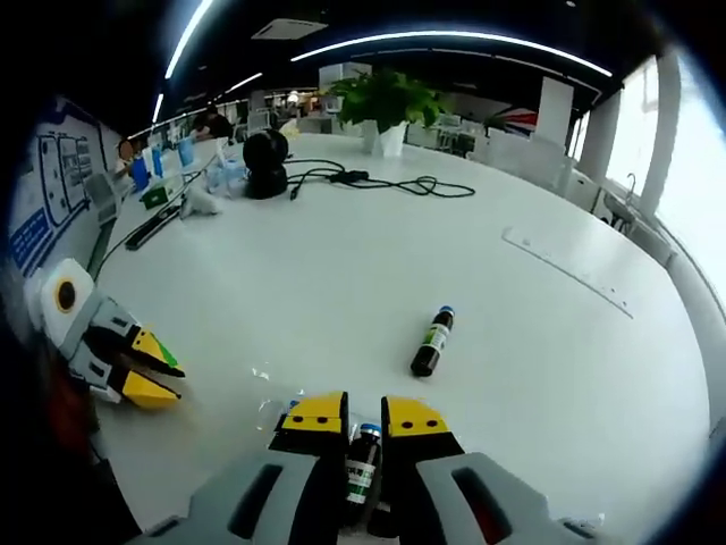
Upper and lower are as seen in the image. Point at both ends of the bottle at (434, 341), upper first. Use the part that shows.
(449, 307) and (417, 376)
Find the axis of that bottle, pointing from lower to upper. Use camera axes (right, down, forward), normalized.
x=0.52, y=-0.56, z=0.65
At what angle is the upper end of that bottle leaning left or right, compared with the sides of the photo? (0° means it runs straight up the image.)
25° right.
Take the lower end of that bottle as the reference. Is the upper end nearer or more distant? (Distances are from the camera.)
More distant.
